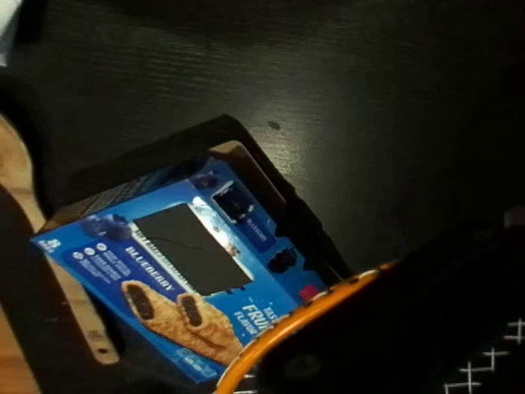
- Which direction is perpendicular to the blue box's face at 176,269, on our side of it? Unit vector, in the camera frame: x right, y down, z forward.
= [-0.27, 0.62, -0.74]
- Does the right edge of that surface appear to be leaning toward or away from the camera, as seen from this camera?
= Toward.
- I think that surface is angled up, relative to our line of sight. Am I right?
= No.
